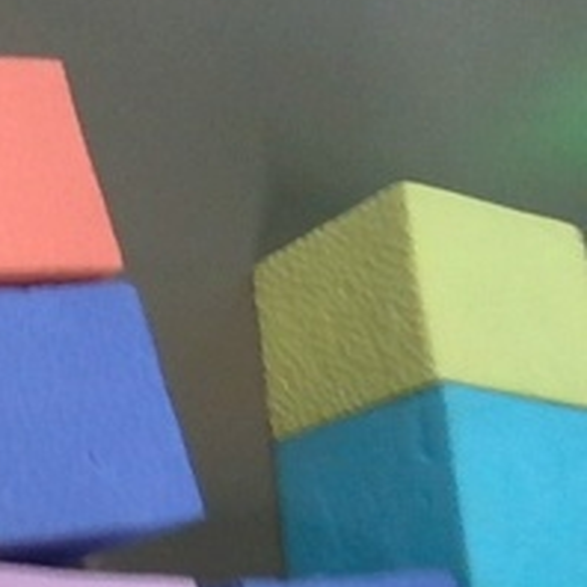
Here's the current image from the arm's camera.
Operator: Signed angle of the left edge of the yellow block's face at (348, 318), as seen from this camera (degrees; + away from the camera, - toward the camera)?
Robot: 47
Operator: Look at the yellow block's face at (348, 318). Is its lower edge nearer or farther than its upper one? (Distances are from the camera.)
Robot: nearer
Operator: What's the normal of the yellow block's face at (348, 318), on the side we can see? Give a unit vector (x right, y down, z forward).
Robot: (-0.75, -0.17, -0.64)
